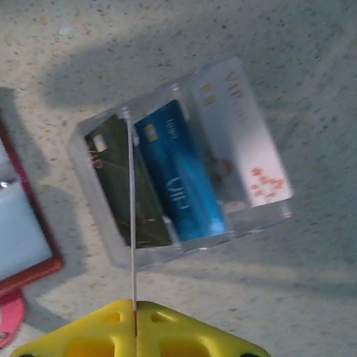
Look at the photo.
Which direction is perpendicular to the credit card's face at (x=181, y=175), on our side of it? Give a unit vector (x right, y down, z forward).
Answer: (-0.55, 0.22, -0.81)
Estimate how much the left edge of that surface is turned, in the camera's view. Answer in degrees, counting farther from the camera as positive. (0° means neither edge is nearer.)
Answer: 34
